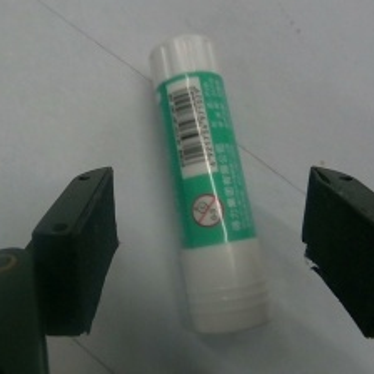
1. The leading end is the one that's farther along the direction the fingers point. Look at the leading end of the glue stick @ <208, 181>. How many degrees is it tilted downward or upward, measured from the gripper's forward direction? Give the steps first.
Ends: upper <179, 36>; lower <237, 330>
Axis, lower to upper (right, down, forward): [-0.18, -0.98, 0.10]
Fingers: [-0.03, -0.34, 0.94]
Result: 64° up
